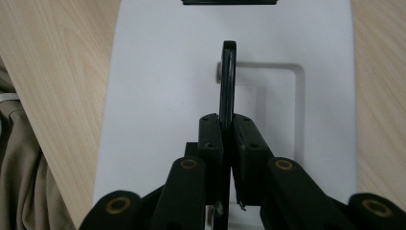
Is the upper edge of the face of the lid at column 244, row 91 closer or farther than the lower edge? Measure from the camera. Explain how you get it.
Normal (right, down, forward): (-0.09, -0.10, -0.99)
Result: farther

